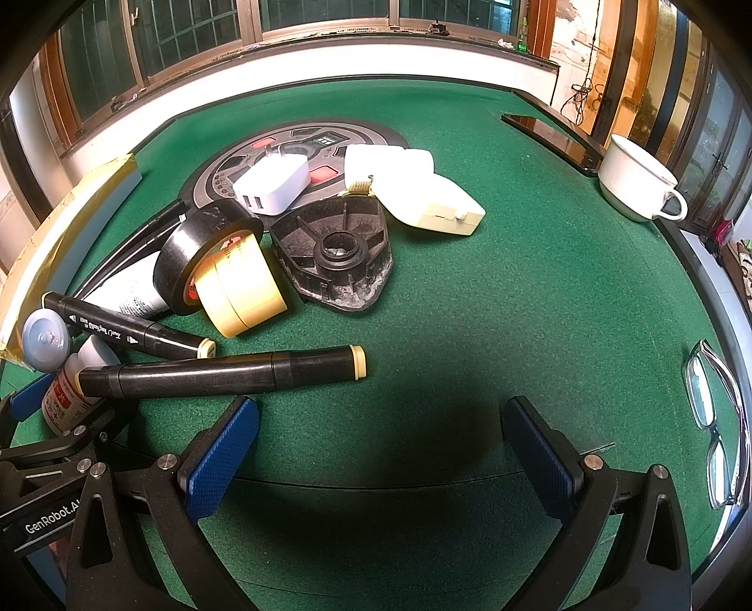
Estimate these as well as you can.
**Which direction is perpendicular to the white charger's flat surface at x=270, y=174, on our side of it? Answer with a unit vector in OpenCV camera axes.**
x=-0.04, y=-0.54, z=-0.84

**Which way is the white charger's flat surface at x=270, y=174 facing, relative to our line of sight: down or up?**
Up.

